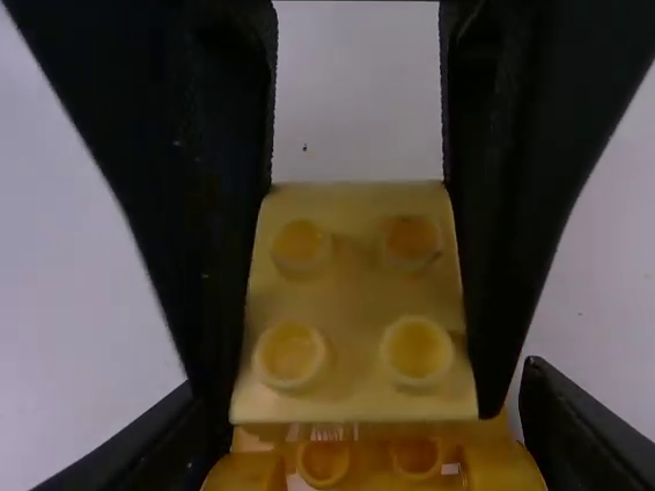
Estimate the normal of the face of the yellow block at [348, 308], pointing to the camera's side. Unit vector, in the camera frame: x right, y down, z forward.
x=-0.09, y=-0.44, z=-0.89
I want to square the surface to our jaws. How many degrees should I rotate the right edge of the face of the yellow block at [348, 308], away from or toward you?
Turn it toward me by 1 deg
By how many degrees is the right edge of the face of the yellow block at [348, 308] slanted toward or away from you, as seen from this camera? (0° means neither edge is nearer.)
Toward me by 3 deg
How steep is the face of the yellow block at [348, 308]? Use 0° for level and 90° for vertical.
6 deg
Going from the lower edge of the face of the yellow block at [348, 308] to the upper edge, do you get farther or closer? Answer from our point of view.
Farther
